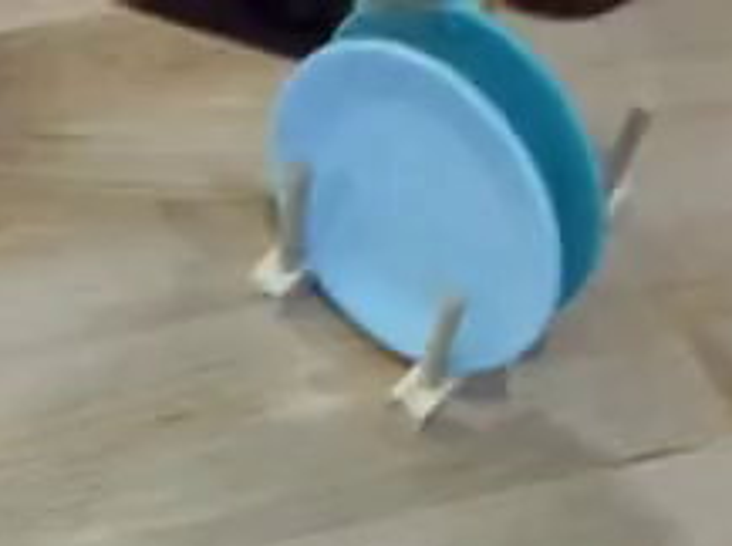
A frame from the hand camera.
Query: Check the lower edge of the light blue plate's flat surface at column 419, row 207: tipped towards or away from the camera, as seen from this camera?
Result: away
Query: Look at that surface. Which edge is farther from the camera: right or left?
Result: left
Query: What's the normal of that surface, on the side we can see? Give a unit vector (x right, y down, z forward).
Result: x=-0.61, y=0.50, z=-0.62
